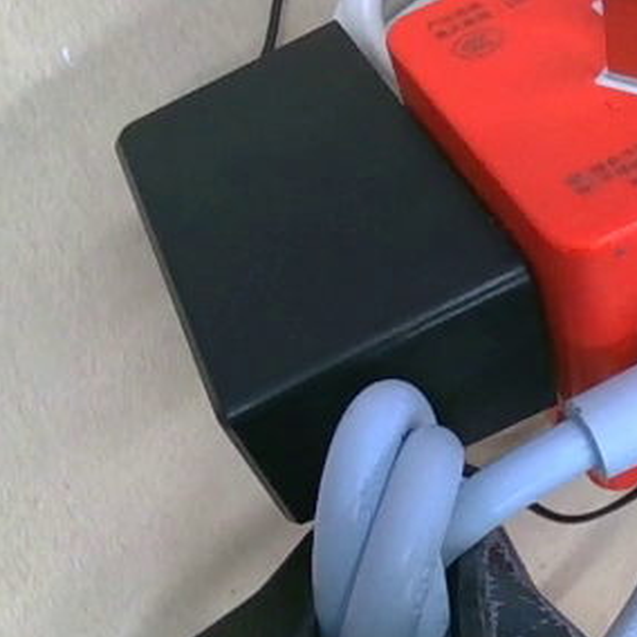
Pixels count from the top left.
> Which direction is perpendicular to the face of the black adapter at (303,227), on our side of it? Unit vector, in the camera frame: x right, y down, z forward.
x=-0.35, y=-0.54, z=-0.77
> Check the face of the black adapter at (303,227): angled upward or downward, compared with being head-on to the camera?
upward
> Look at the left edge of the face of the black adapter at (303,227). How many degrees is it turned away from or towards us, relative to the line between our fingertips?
away from us by 14°
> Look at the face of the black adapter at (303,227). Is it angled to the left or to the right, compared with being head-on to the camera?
to the left
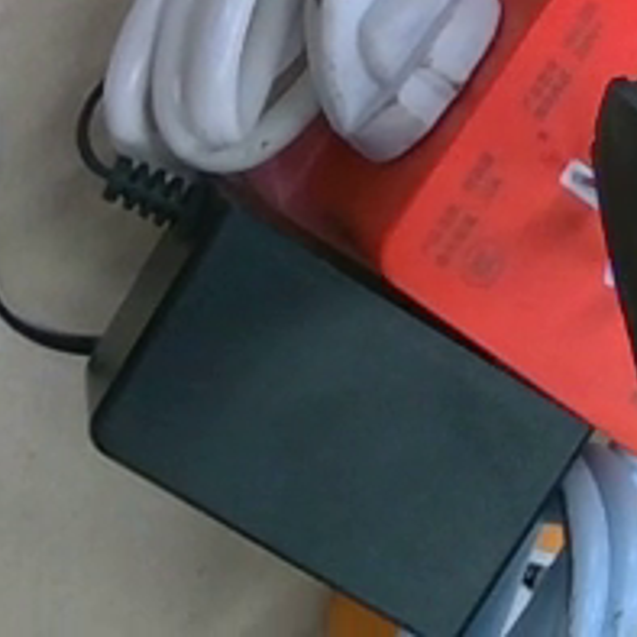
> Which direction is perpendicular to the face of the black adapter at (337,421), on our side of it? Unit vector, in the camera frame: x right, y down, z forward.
x=0.15, y=0.31, z=-0.94
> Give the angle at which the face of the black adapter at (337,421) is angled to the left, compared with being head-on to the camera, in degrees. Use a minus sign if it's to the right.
-10
